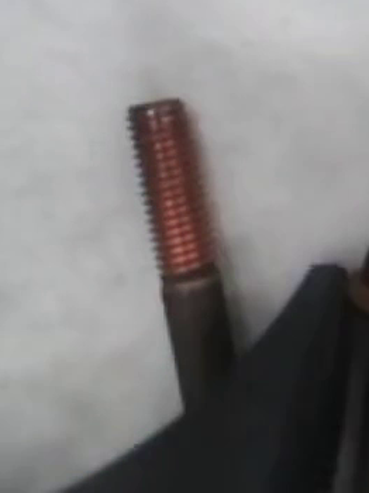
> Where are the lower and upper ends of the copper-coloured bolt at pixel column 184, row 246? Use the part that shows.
column 212, row 400 and column 157, row 101
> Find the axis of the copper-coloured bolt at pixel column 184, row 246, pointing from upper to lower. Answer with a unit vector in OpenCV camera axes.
[0.20, 0.95, 0.23]
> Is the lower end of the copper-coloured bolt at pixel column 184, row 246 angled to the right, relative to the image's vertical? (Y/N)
Y
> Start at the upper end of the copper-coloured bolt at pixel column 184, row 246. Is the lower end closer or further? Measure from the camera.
further
